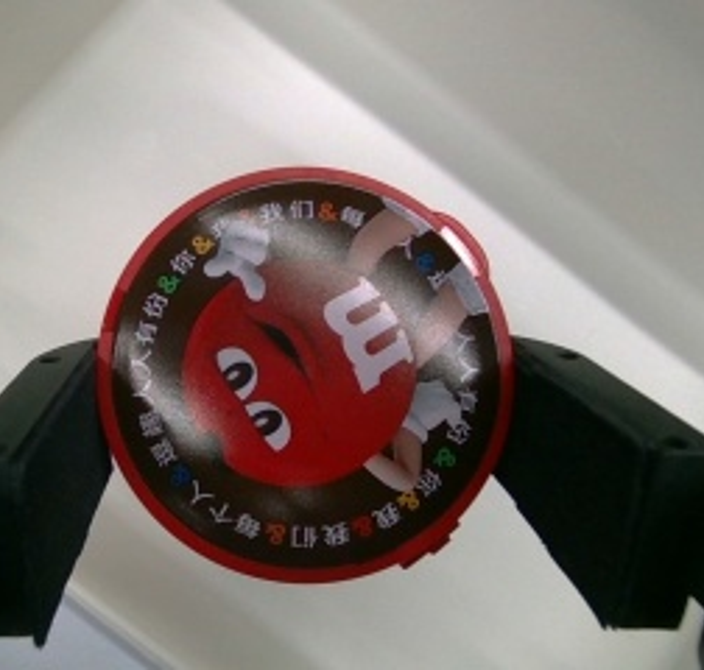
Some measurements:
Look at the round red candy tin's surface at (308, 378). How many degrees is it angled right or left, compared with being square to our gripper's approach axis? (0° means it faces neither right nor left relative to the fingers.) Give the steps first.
Normal (right, down, forward): [0.14, 0.01, -0.99]
Fingers: [-0.16, -0.31, 0.94]
Result: 2° left
